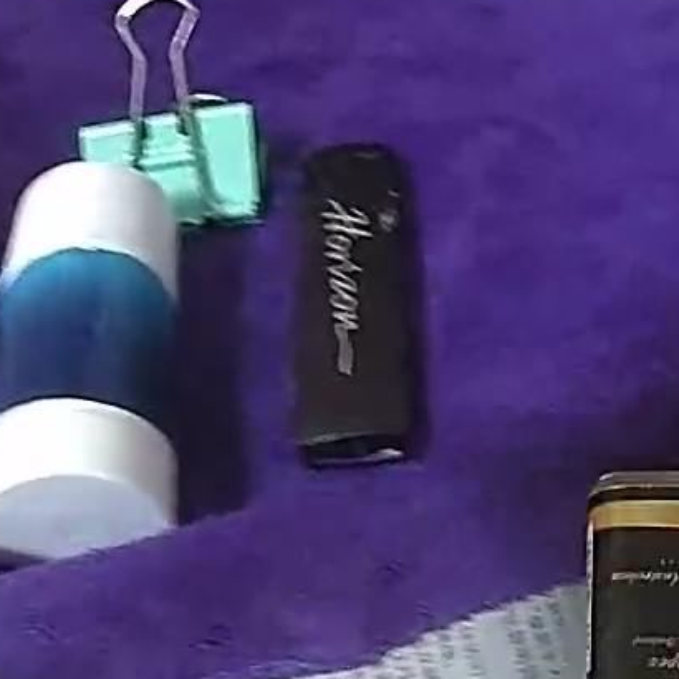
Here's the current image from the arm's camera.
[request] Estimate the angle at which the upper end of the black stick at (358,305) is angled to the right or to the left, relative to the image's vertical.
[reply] 0°
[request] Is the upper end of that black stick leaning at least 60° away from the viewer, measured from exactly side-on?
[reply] no
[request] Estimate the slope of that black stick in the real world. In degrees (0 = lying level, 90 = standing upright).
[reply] 1°
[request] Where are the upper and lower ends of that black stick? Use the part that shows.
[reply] (360,144) and (362,466)
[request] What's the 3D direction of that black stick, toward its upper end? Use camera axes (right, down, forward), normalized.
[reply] x=0.00, y=-0.77, z=0.63
